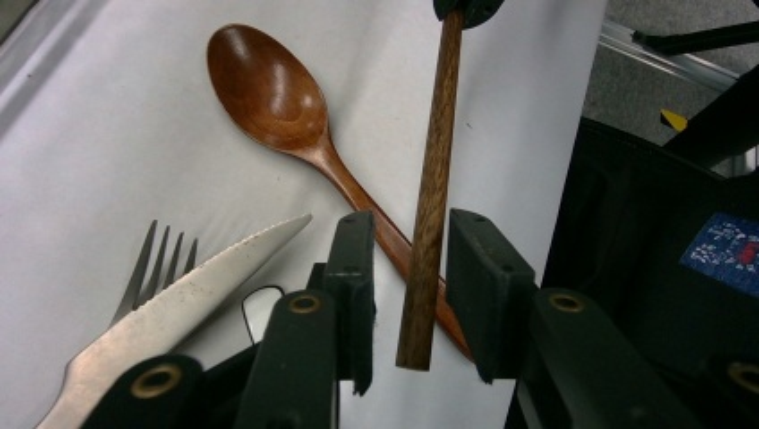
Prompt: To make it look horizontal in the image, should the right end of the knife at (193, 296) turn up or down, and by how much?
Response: turn it 36 degrees down

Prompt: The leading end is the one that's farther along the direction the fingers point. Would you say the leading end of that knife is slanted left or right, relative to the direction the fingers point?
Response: right

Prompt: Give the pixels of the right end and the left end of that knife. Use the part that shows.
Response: (307, 211) and (29, 417)

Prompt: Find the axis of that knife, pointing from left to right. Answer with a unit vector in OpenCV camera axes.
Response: [0.78, -0.60, 0.19]

